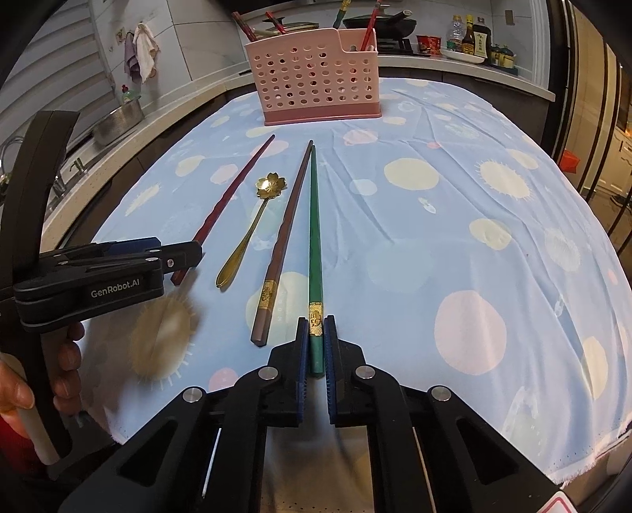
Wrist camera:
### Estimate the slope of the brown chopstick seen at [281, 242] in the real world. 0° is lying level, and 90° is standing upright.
1 degree.

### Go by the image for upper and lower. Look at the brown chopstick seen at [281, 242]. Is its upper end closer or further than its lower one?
Further.

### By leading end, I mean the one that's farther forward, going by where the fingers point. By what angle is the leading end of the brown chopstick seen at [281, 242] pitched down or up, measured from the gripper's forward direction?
37 degrees up.

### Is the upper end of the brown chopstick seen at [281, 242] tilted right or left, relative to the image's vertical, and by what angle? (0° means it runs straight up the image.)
15 degrees right.

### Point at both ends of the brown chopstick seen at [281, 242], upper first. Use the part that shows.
[311, 140] and [256, 346]

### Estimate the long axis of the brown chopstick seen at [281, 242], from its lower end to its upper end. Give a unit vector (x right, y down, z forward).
(0.10, -0.76, 0.64)

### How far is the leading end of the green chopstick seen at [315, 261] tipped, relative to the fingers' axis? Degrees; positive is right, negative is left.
-1

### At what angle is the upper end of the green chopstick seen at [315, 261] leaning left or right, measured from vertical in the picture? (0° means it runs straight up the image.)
1 degree left.

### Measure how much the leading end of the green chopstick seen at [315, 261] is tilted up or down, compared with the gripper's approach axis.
36 degrees up.

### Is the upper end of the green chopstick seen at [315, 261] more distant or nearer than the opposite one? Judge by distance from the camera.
More distant.

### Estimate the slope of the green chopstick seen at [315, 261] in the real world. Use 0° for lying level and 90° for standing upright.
2 degrees.

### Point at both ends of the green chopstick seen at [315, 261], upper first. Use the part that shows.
[313, 146] and [316, 377]

